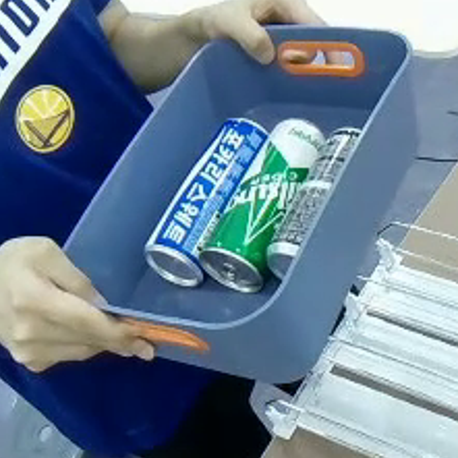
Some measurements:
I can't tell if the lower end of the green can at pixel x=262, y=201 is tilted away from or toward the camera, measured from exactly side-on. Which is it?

Toward the camera.

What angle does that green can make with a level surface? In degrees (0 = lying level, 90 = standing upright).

8 degrees.

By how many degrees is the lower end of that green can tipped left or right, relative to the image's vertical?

Left by 27 degrees.

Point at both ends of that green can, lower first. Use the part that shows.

x=221, y=283 and x=305, y=120

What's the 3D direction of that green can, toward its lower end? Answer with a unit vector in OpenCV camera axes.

(-0.41, 0.83, -0.37)

